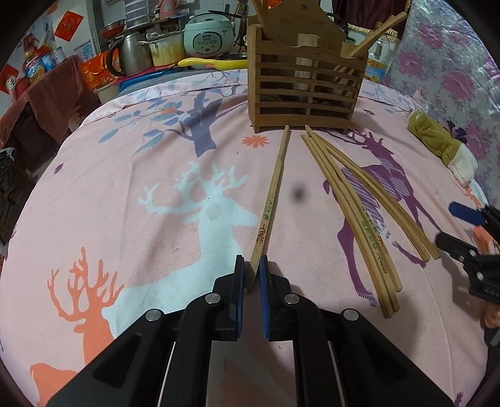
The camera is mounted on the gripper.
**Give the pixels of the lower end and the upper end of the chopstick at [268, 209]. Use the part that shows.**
[246, 292] and [288, 125]

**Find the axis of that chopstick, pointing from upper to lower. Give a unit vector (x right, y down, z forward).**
x=-0.25, y=0.76, z=-0.60

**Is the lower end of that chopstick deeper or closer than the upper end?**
closer

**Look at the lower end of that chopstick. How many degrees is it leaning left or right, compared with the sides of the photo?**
left by 14°

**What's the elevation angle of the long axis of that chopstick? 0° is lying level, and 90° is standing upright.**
0°

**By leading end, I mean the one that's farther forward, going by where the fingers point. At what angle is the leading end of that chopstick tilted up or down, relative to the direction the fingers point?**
up by 39°

